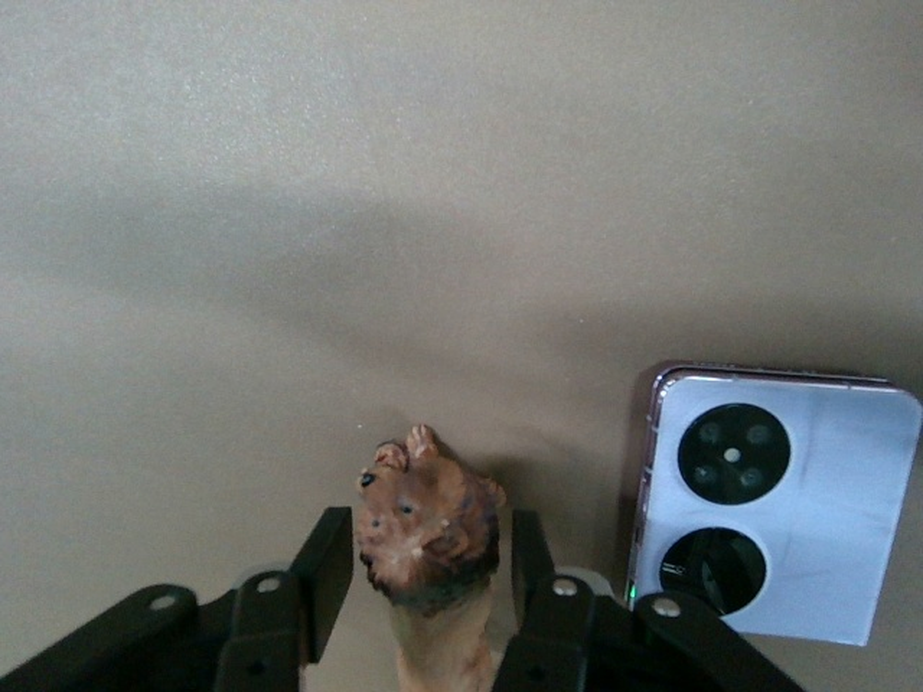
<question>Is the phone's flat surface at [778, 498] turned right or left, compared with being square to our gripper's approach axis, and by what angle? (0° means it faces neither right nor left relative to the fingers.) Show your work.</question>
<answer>Normal (right, down, forward): (-0.08, 0.20, -0.98)
Fingers: (0.01, -0.08, 1.00)
Result: 4° left</answer>
